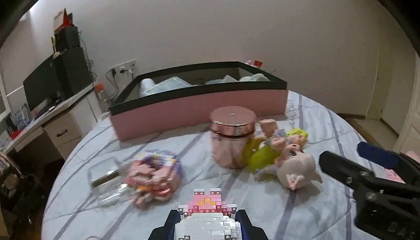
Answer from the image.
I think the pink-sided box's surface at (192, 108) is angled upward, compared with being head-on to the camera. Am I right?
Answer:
no
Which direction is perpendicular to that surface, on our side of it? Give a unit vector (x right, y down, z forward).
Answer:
(0.20, 0.40, -0.89)
